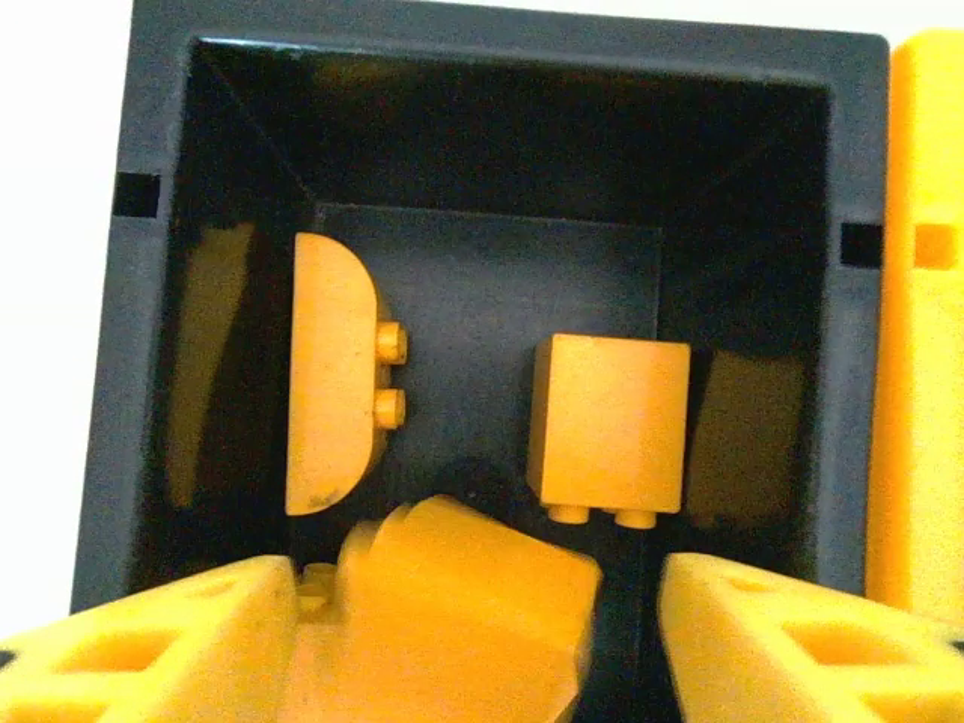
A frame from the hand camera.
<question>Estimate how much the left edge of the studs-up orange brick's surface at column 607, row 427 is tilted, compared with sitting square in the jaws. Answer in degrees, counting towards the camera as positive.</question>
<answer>1</answer>
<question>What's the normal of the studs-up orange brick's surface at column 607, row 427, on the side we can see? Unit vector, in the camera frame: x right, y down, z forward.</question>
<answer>(0.03, -0.04, -1.00)</answer>
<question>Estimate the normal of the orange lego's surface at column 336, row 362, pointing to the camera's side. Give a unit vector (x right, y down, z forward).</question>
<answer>(0.12, -0.04, -0.99)</answer>
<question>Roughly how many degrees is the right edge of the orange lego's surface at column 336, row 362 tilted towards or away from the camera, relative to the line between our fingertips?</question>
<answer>Away by 6 degrees</answer>
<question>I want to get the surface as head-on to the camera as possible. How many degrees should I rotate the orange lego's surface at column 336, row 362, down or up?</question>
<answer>Turn it down by 2 degrees</answer>
